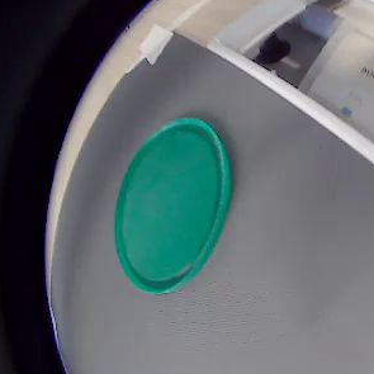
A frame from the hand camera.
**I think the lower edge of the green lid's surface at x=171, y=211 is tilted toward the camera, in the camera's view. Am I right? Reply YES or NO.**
YES

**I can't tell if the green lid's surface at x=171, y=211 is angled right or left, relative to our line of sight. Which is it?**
left

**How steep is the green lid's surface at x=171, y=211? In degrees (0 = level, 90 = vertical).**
1°

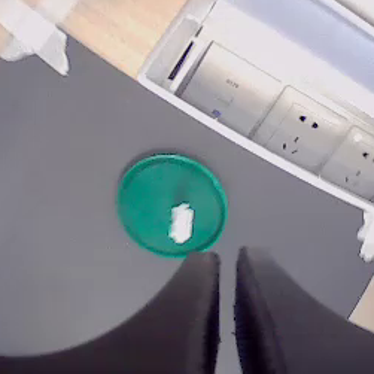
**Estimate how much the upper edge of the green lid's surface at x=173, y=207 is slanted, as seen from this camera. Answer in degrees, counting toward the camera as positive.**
0

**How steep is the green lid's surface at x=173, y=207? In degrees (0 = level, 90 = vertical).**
1°

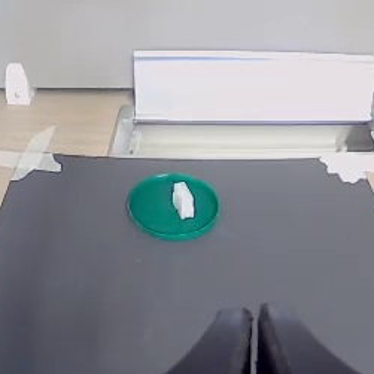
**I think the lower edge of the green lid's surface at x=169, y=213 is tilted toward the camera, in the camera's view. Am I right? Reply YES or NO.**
YES

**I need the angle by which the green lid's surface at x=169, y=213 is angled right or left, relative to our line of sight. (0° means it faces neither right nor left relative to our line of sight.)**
left by 3°

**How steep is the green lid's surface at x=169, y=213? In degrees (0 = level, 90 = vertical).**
1°

